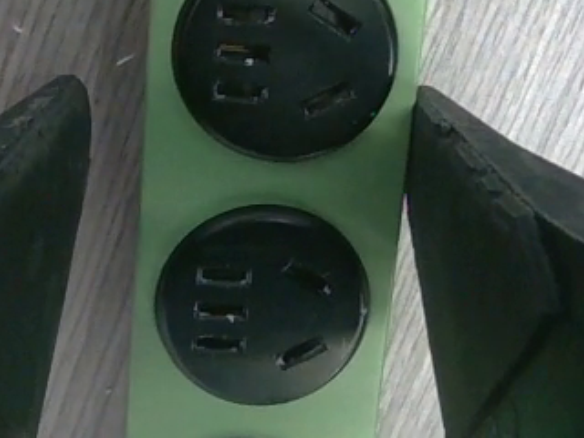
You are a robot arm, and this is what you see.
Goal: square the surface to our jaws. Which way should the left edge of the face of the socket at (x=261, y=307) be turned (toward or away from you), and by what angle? turn it 1° away from me
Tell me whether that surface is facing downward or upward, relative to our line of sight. downward
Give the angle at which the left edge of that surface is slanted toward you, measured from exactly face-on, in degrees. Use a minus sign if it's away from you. 2
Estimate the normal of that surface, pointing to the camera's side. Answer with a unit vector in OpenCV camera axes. [0.06, 0.41, -0.91]
